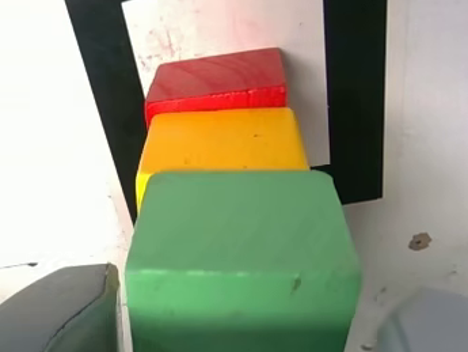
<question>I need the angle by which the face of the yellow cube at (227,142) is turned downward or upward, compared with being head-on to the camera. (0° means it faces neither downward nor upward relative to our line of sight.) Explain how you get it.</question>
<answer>Normal (right, down, forward): x=-0.01, y=-0.88, z=-0.48
Result: 65° upward</answer>
